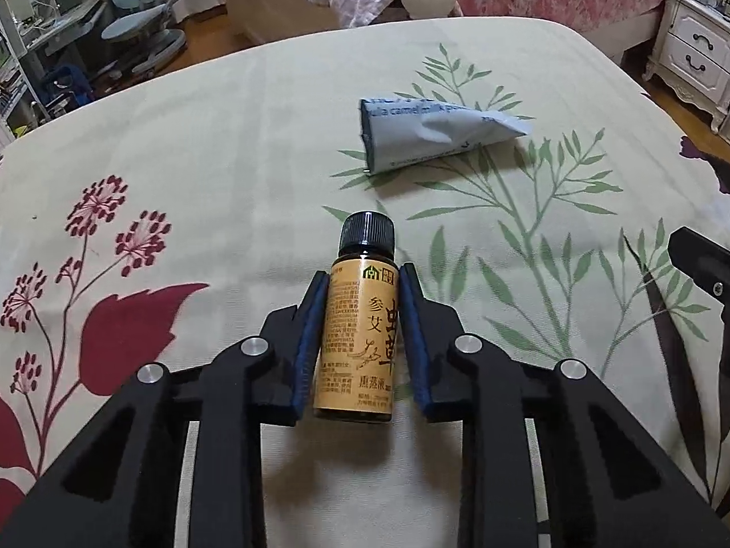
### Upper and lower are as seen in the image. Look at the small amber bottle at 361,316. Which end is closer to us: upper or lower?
the lower end

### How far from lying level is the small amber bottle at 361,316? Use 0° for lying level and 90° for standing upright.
4 degrees

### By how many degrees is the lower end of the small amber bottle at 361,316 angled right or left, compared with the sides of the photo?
5 degrees left

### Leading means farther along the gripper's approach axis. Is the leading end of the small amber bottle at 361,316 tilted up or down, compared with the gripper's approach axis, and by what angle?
38 degrees up

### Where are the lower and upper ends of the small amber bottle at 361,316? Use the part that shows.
352,420 and 369,211

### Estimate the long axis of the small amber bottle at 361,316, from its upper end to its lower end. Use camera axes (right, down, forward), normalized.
[-0.07, 0.92, -0.39]

